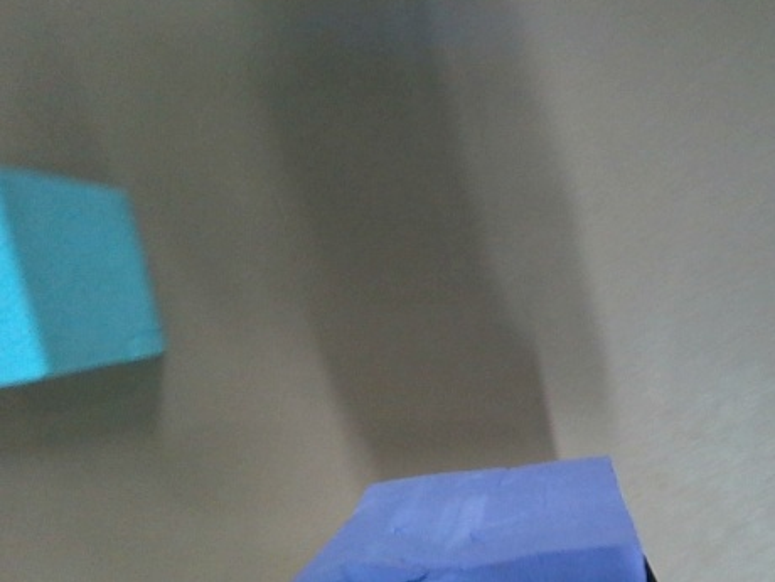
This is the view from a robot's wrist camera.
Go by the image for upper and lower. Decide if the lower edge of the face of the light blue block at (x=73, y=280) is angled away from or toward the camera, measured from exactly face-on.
toward
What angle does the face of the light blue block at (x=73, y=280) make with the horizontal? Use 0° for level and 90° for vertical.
85 degrees
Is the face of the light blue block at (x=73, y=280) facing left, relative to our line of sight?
nope
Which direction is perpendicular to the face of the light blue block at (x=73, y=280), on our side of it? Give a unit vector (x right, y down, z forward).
[0.96, -0.18, -0.20]
